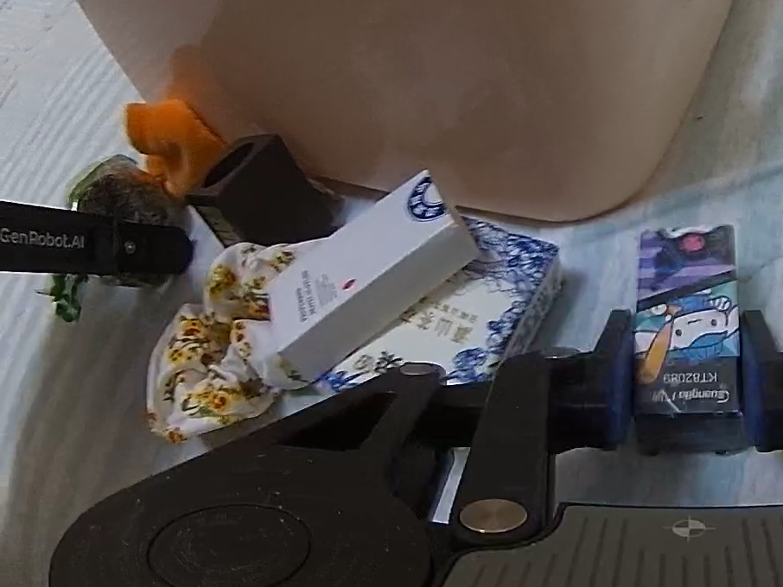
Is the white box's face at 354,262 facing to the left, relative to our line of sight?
yes
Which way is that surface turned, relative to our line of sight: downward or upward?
upward
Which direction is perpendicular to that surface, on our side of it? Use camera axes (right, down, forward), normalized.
[-0.52, -0.54, -0.66]
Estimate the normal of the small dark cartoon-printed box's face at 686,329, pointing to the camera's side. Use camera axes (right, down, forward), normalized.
[-0.44, -0.66, -0.61]
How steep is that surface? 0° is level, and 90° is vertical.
10°
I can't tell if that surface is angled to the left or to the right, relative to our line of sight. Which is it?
to the left
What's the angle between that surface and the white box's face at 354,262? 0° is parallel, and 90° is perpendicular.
8°
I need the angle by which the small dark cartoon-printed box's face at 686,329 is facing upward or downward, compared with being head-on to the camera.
38° upward
